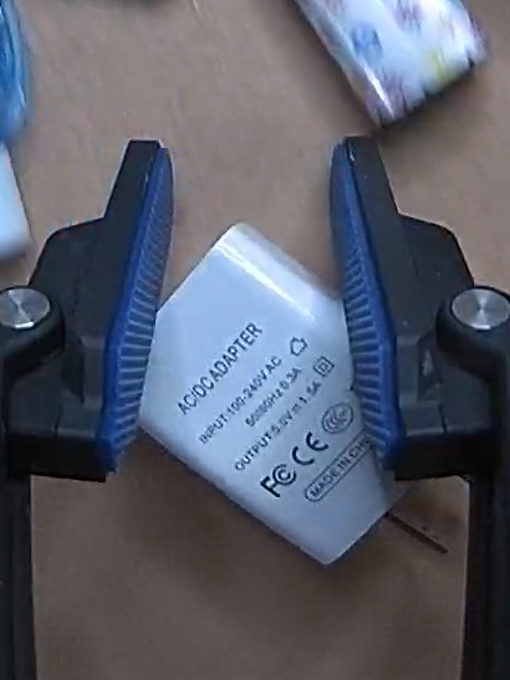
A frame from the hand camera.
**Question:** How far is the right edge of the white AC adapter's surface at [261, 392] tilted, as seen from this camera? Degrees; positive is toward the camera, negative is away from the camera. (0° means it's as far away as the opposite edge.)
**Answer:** 9

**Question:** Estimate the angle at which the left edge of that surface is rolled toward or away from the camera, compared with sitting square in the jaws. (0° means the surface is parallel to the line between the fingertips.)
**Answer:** away by 10 degrees

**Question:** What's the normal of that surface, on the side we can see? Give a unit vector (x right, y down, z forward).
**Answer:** (-0.17, -0.03, -0.98)

